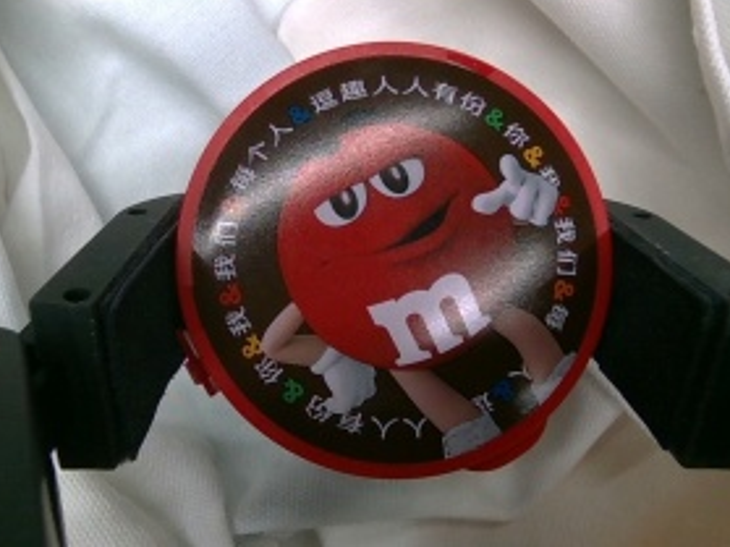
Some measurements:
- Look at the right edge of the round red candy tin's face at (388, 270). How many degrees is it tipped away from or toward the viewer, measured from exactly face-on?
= 5 degrees away
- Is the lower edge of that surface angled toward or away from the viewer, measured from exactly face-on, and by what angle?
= 2 degrees away
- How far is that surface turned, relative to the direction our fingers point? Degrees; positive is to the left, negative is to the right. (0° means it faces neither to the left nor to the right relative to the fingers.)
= 0
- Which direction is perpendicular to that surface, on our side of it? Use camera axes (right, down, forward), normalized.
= x=0.04, y=0.04, z=-1.00
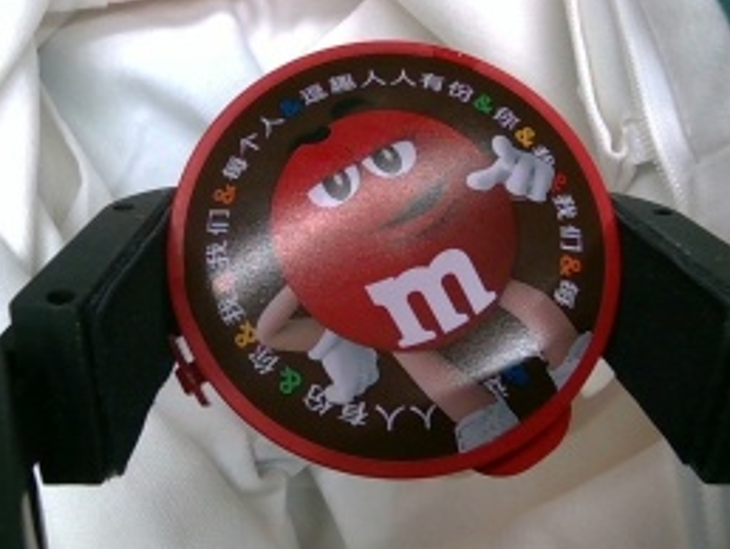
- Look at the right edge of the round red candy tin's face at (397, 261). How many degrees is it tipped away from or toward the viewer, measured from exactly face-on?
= 5 degrees away
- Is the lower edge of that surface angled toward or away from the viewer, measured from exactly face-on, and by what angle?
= 13 degrees toward
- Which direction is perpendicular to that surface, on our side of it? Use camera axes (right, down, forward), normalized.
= x=0.03, y=-0.20, z=-0.98
